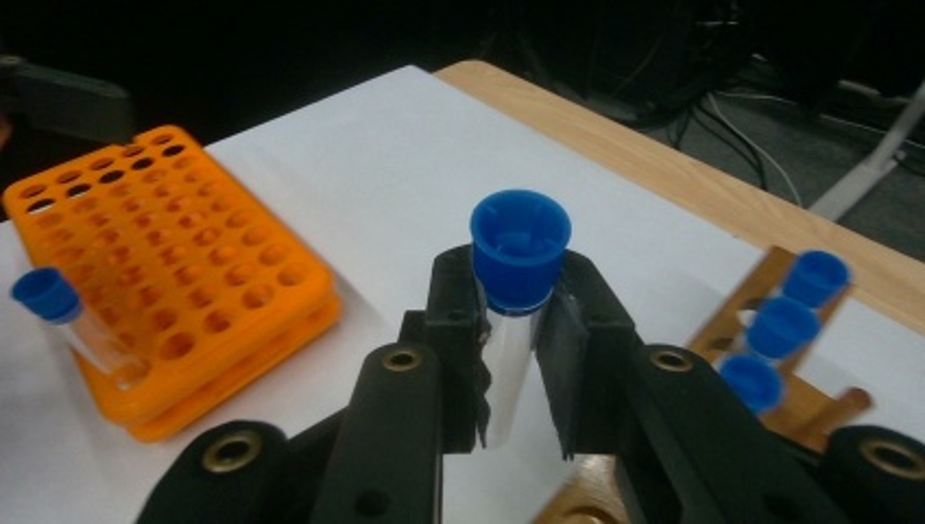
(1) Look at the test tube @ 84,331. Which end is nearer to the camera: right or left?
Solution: left
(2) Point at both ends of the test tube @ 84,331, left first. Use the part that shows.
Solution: 25,275 and 138,382
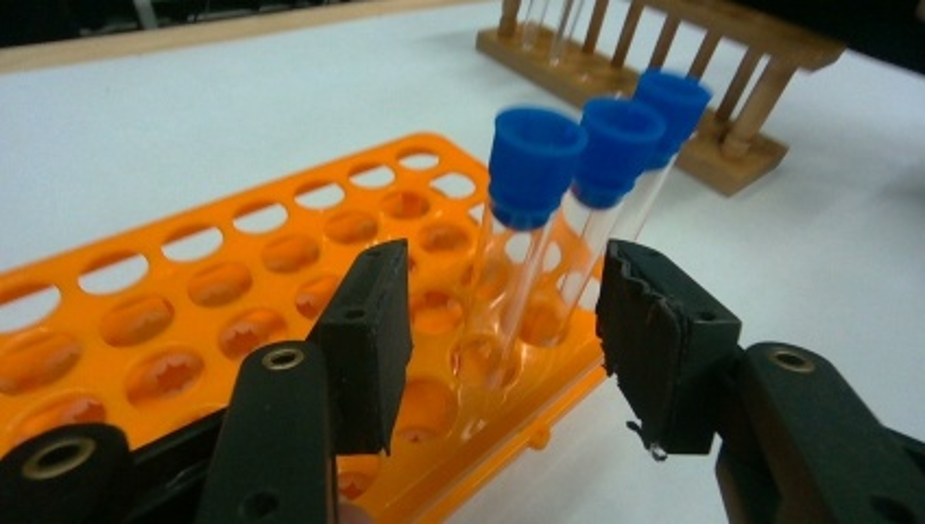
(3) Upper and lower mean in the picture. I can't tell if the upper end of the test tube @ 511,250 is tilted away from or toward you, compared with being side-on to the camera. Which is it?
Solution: toward
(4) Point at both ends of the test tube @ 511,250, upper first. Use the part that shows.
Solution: 542,109 and 480,387
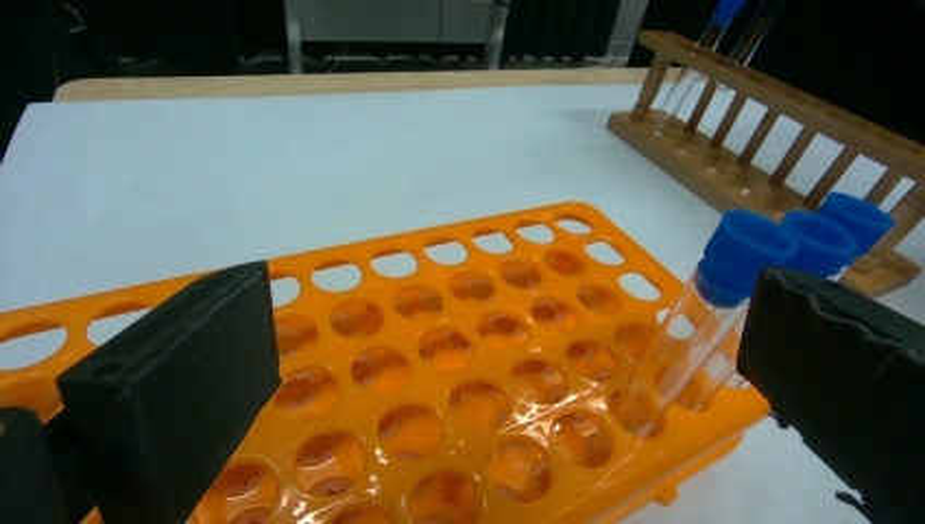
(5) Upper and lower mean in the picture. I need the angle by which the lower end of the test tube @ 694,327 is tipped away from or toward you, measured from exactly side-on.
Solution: 44° away
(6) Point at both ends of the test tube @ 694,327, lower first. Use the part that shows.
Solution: 627,429 and 764,218
